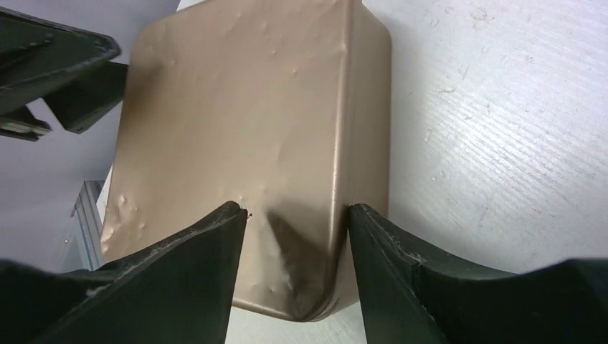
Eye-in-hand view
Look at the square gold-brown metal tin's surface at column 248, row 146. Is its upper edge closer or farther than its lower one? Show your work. Normal (right, down, forward): (-0.49, -0.13, -0.86)
Result: farther
